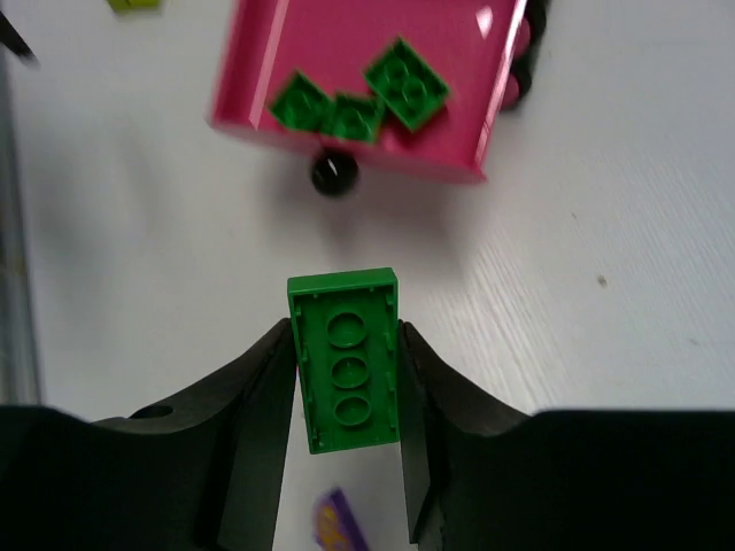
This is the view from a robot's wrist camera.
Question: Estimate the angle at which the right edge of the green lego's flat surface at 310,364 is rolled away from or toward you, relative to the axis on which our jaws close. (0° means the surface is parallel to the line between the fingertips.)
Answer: Away by 6 degrees

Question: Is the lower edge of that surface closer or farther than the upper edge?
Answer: Farther

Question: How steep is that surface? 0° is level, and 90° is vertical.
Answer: 41 degrees

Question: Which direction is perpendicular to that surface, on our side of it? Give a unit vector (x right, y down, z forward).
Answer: (0.10, 0.38, -0.92)

